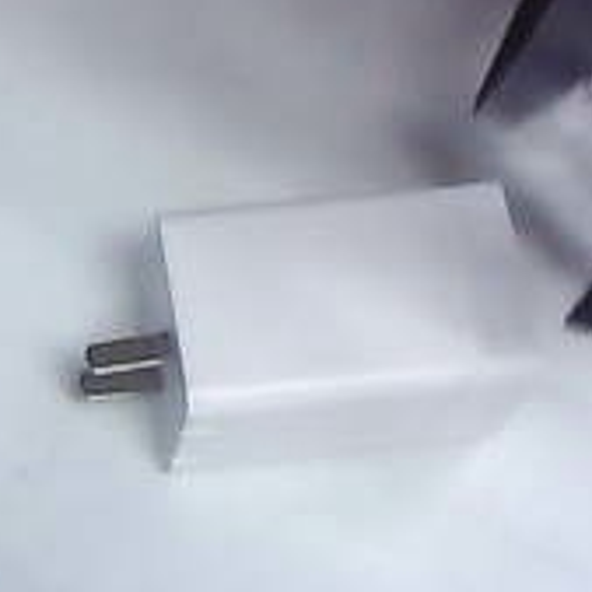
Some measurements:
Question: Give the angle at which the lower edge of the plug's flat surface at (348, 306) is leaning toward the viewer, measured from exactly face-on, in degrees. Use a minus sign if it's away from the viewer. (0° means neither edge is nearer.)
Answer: 30

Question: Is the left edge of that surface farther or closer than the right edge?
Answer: Closer.

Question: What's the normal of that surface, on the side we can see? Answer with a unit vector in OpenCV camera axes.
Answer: [0.18, -0.50, -0.85]

